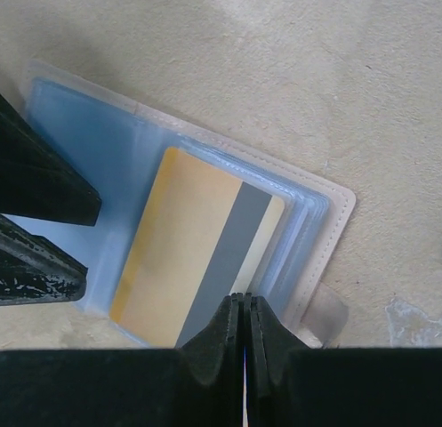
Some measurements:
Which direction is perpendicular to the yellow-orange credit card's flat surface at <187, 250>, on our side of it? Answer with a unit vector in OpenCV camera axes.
(-0.32, 0.15, -0.94)
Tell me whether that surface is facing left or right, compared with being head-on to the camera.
left
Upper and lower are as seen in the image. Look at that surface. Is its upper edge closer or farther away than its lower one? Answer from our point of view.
closer
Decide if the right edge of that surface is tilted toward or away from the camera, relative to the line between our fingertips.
toward
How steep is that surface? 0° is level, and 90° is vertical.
4°
